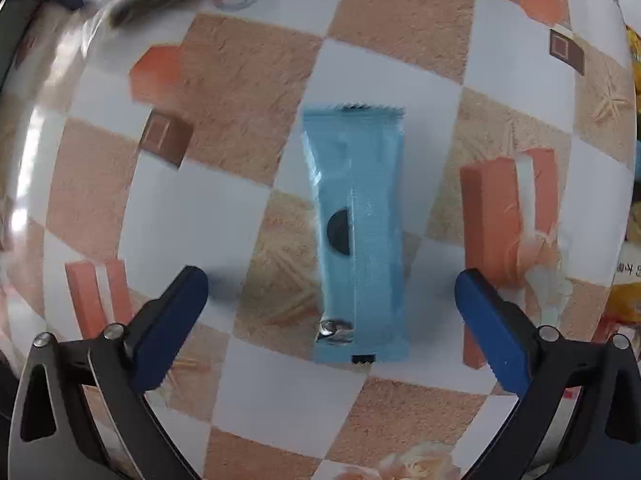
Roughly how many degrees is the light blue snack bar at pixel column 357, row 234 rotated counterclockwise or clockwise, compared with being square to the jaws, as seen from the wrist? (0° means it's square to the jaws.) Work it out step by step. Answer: Ends: upper column 345, row 105; lower column 366, row 362
Axis, lower to upper (right, down, forward): [-0.09, -0.99, -0.13]
Fingers: [0.03, -0.43, 0.90]
Result: Counterclockwise by 5 degrees.
